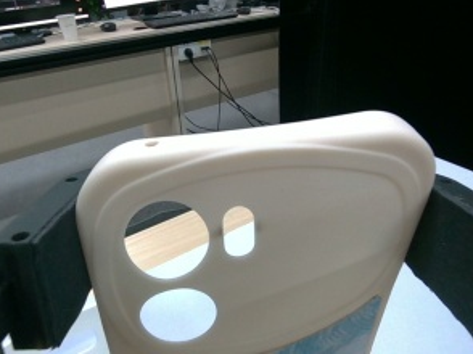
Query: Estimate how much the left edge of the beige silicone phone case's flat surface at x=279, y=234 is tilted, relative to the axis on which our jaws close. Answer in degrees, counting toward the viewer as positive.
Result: 7
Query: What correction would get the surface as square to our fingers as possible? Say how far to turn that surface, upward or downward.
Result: Turn it 5 deg up.
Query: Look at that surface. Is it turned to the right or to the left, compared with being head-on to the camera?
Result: Right.
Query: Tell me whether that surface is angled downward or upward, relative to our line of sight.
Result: Down.
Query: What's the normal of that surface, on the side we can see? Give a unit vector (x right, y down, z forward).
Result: (0.15, 0.41, -0.90)
